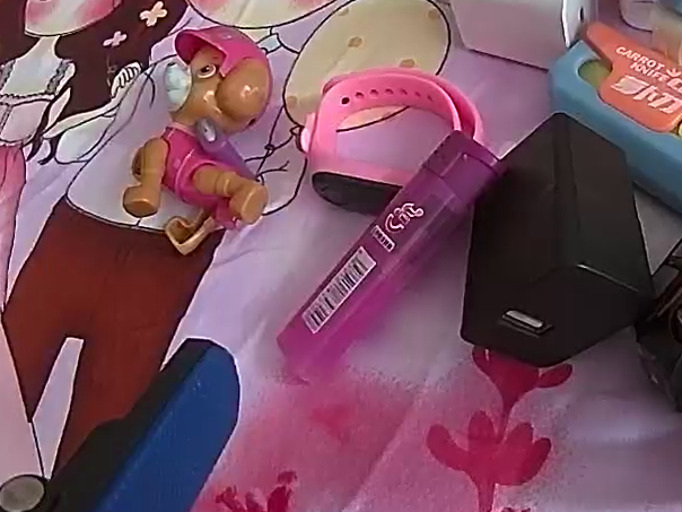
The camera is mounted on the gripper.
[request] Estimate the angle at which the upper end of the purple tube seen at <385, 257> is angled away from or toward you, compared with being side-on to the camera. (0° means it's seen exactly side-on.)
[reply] toward by 9 deg
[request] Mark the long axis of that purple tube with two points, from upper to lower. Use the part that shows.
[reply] <481, 144> and <290, 370>
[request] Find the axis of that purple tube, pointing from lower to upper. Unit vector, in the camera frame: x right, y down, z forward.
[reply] (0.64, -0.75, -0.18)
